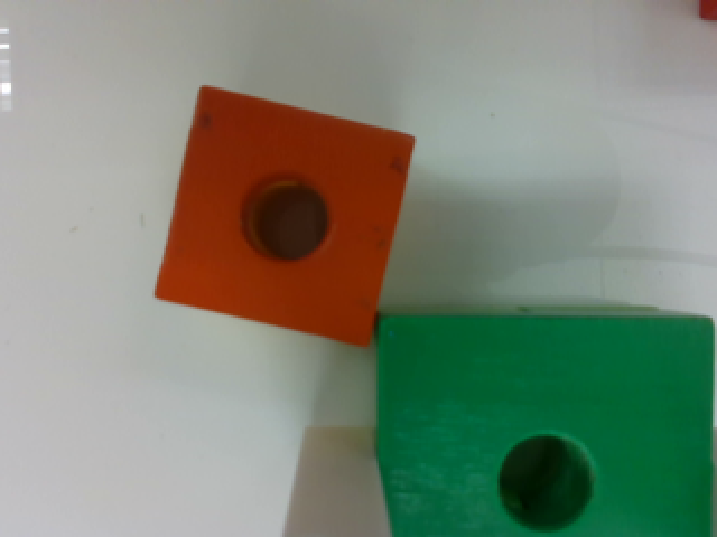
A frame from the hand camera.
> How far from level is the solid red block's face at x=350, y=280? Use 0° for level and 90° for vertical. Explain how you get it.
Normal (right, down, forward): (0.01, -0.03, -1.00)
Up: (0.00, 0.01, -1.00)
Result: 3 deg
